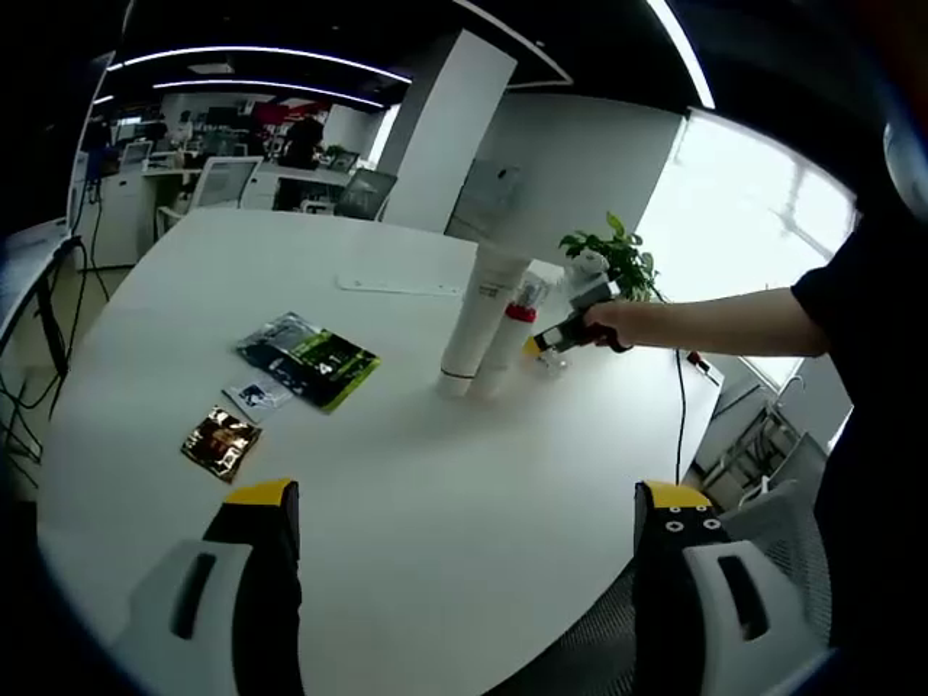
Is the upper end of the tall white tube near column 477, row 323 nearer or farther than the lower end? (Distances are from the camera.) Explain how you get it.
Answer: Ends: upper column 505, row 251; lower column 448, row 395
Axis, lower to upper (right, down, forward): (0.32, -0.83, -0.46)
Result: Nearer.
